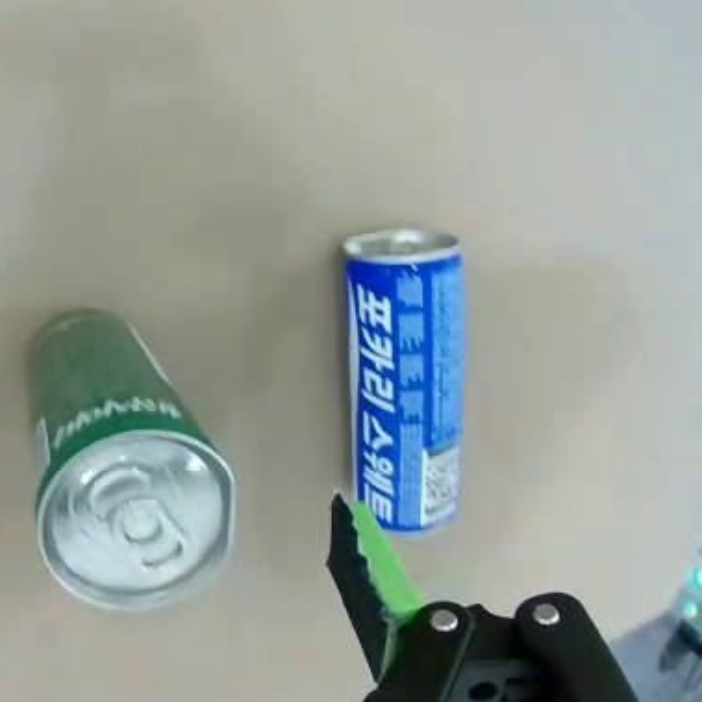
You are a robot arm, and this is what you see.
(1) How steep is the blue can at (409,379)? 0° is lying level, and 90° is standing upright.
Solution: 1 degree
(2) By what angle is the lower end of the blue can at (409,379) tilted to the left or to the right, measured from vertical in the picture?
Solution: 0 degrees
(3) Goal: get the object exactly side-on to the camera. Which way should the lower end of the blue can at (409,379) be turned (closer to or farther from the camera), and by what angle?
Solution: turn it closer to the camera by 24 degrees
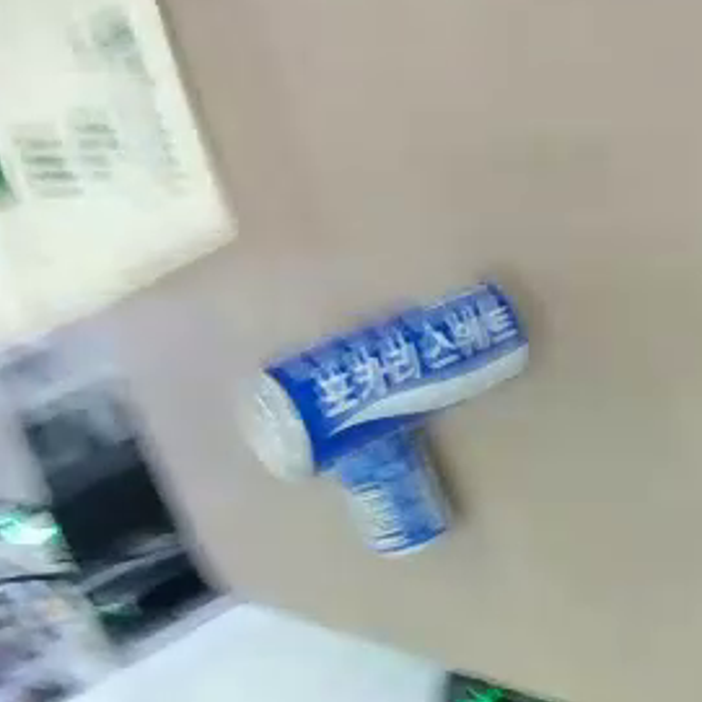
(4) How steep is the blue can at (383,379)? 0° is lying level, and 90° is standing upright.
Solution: 87 degrees
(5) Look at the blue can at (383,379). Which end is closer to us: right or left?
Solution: the left end
